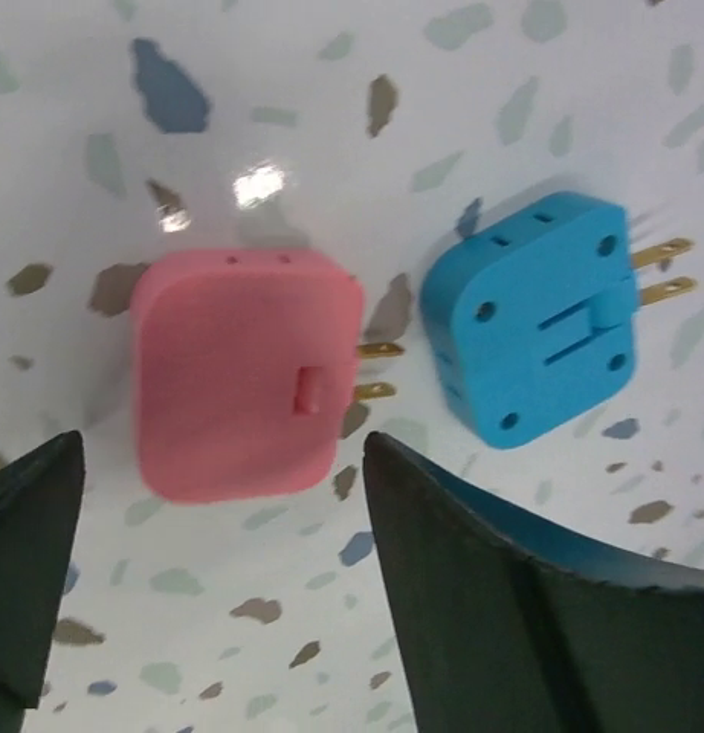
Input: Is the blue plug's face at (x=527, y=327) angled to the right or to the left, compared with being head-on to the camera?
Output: right
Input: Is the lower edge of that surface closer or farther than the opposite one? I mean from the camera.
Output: farther
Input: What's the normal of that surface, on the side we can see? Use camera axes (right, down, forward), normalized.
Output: (0.40, 0.45, -0.80)
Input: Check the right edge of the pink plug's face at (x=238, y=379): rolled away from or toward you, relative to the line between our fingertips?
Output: away
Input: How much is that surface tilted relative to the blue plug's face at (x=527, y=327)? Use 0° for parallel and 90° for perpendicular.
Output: 0°
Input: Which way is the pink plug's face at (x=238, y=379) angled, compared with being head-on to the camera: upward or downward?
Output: down
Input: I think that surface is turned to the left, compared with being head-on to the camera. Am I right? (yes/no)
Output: no
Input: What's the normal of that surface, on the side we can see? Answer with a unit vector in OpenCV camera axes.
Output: (0.40, 0.45, -0.80)
